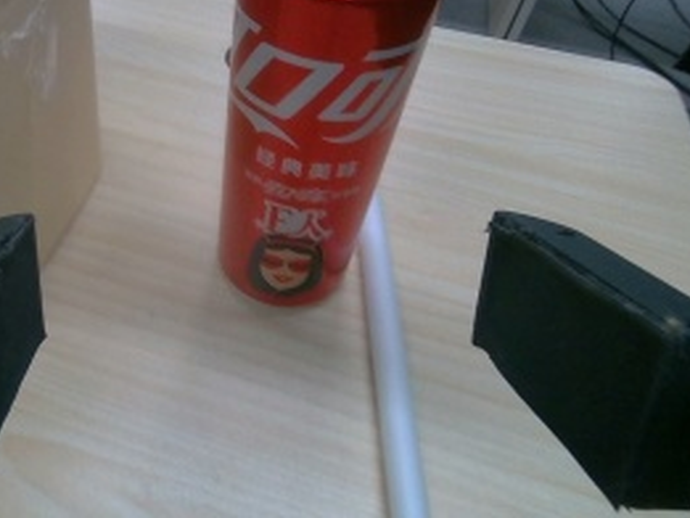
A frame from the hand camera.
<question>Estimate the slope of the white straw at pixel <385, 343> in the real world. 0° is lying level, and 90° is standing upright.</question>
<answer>2 degrees</answer>
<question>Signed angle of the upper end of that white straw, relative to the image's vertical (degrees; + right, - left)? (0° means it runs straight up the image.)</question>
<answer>-7</answer>
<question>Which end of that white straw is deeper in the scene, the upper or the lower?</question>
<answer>the upper end</answer>
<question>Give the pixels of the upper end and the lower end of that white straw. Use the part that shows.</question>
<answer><366, 190> and <405, 517></answer>
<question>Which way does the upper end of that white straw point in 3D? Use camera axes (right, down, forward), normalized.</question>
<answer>[-0.05, -0.78, 0.62]</answer>
